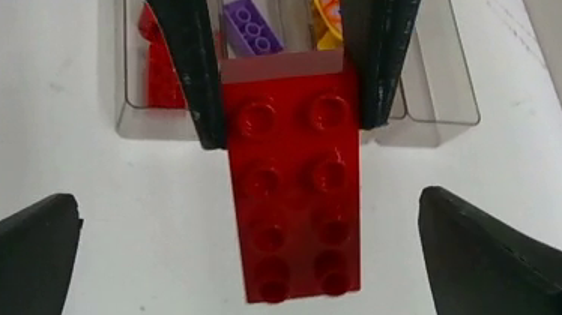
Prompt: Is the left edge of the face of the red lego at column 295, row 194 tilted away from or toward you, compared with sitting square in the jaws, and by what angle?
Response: 6 degrees toward.

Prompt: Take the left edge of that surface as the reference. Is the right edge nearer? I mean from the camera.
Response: No.

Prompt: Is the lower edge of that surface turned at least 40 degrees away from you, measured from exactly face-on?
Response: No.

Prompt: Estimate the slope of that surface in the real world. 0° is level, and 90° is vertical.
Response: 48 degrees.

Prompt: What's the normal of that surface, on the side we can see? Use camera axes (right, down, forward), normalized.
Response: x=0.12, y=0.42, z=-0.90

